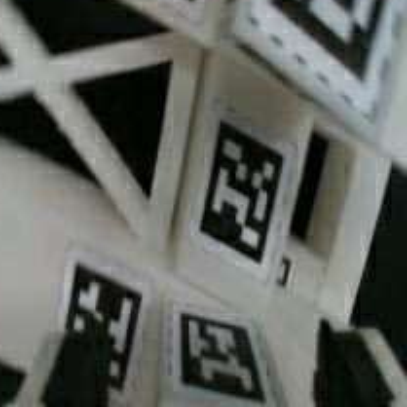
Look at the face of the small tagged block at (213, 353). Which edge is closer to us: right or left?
the left edge
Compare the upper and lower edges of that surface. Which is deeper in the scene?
the upper edge
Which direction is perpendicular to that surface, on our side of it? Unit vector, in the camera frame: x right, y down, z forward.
(0.17, -0.95, -0.25)
